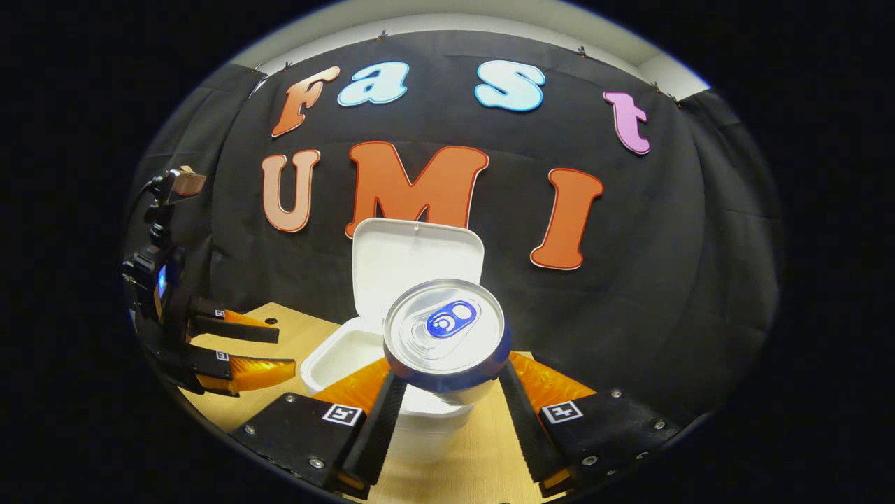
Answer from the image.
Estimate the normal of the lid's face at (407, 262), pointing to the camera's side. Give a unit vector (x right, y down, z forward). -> (-0.10, 0.23, -0.97)
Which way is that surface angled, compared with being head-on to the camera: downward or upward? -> Downward.
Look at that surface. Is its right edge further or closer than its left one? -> Closer.
